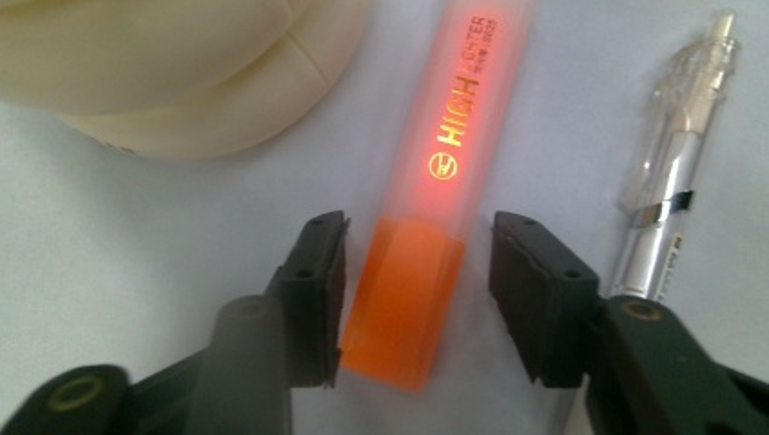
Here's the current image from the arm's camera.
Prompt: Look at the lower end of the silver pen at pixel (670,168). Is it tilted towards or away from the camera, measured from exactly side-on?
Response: Towards

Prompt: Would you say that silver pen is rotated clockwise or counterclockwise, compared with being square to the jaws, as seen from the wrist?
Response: Clockwise

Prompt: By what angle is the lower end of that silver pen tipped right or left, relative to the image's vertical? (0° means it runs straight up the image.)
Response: Left by 15 degrees

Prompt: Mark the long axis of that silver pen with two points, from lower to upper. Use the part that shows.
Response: (636,301) and (711,13)

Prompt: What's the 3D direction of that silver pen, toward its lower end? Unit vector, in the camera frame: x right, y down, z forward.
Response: (-0.32, 0.94, -0.10)

